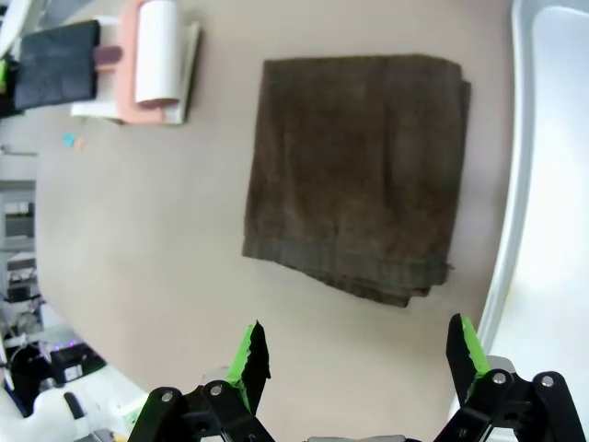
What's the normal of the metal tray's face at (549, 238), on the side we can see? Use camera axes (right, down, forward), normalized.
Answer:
x=-0.46, y=0.04, z=-0.89
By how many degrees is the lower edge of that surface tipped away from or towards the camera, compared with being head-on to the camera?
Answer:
5° away
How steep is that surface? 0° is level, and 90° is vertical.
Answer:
1°
